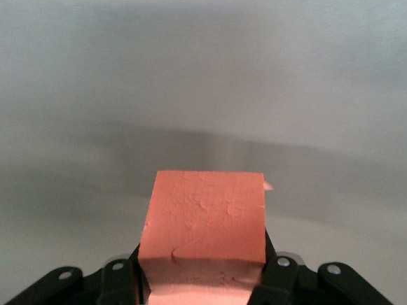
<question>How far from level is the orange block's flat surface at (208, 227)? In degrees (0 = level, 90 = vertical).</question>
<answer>77°.</answer>
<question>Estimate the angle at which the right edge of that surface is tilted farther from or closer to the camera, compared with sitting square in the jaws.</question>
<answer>Farther by 2°.</answer>
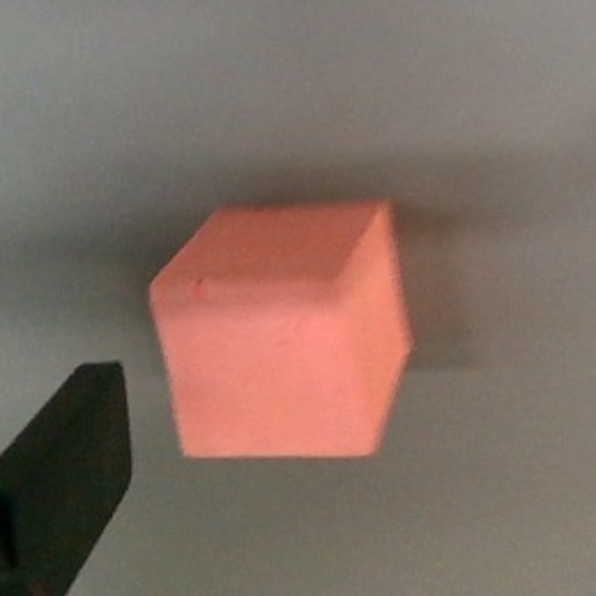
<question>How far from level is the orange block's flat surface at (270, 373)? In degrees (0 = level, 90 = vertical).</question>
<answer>3°.</answer>
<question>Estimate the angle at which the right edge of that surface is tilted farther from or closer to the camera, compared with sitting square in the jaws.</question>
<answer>Closer by 9°.</answer>
